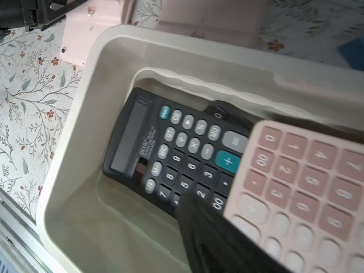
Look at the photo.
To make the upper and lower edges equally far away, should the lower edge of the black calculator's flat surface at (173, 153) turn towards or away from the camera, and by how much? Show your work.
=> Normal (right, down, forward): [-0.04, 0.01, -1.00]
Result: Turn it towards the camera by 5°
